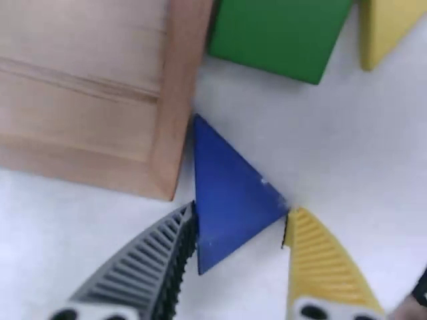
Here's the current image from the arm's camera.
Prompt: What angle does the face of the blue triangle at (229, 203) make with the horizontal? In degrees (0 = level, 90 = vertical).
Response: 8 degrees.

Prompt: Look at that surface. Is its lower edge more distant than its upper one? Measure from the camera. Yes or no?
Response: Yes.

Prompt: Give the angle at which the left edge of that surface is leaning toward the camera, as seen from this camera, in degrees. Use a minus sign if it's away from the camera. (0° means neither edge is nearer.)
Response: 5

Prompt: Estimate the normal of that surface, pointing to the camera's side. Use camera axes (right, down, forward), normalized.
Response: (0.03, 0.28, -0.96)

